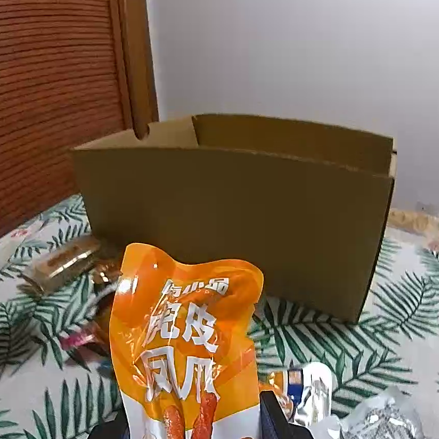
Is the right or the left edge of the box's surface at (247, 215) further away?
left
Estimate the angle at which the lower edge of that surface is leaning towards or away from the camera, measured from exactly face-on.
away by 26 degrees
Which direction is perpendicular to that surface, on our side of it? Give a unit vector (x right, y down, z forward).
x=-0.48, y=0.42, z=-0.77
